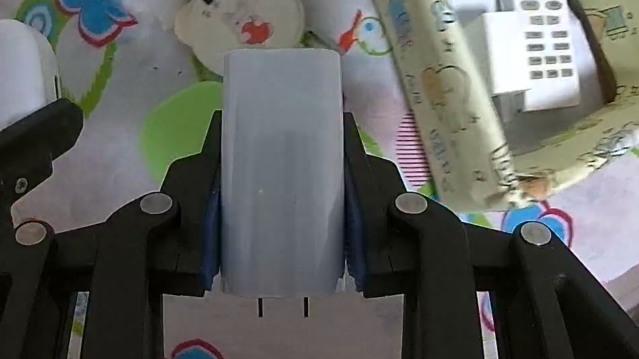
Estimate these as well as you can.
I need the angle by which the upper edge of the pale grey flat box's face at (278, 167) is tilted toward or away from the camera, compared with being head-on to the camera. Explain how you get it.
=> Normal (right, down, forward): x=0.01, y=0.00, z=-1.00
Result: Away by 2°.
